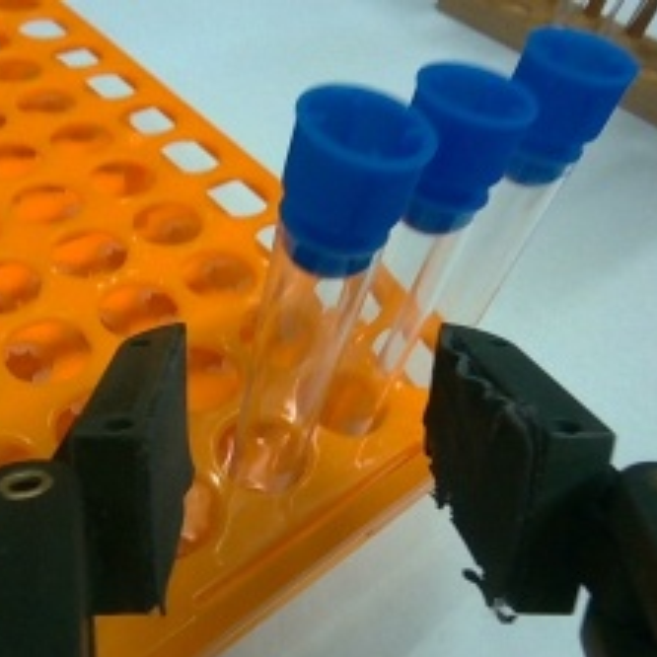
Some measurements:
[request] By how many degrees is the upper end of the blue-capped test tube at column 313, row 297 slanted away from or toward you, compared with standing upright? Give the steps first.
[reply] Ends: upper column 373, row 91; lower column 258, row 490
Axis, lower to upper (right, down, forward): x=0.21, y=-0.65, z=-0.73
Up: x=0.21, y=-0.67, z=-0.72
Result: Toward by 1°
